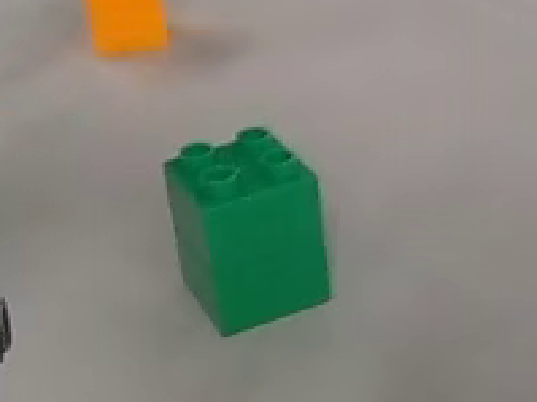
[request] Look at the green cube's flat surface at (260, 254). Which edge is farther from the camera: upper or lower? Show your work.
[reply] Normal (right, down, forward): [0.36, 0.39, -0.84]
Result: lower
